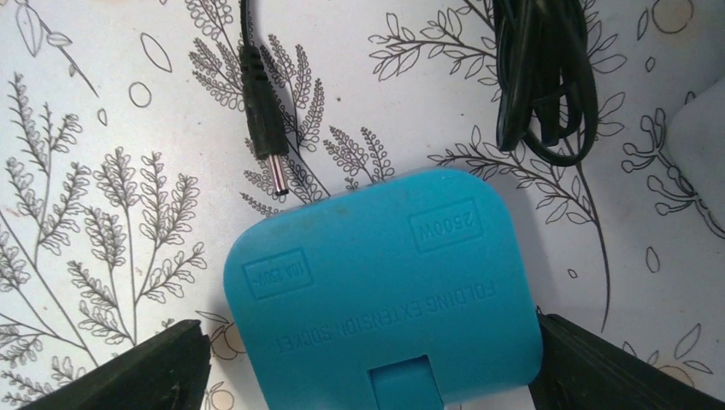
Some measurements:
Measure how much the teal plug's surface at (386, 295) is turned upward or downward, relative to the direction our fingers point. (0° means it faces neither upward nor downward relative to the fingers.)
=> up by 19 degrees
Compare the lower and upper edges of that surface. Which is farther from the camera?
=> lower
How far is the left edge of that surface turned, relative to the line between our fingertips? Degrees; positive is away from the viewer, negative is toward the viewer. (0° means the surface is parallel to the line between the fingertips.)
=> -1
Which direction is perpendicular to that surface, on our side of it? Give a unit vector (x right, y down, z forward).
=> (-0.03, 0.10, -0.99)
